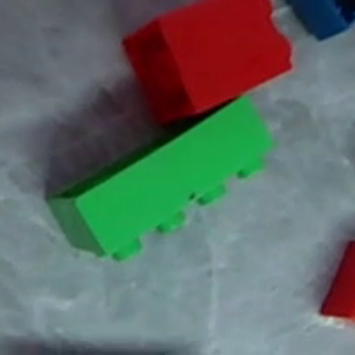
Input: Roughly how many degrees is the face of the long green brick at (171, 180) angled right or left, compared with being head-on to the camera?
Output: 24 deg right
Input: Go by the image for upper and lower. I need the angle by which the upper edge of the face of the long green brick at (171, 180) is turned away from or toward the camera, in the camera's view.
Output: 1 deg away from the camera
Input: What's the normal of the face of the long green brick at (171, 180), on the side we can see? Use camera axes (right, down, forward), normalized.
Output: (0.41, -0.02, -0.91)
